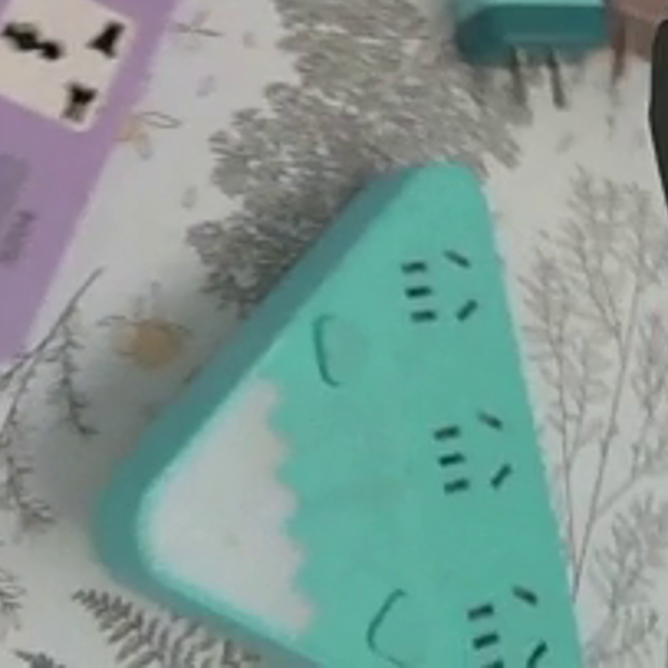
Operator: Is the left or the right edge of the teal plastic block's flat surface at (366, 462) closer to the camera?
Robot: Left
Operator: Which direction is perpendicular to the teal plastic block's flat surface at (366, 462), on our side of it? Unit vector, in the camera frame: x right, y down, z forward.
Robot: [0.49, -0.08, -0.87]
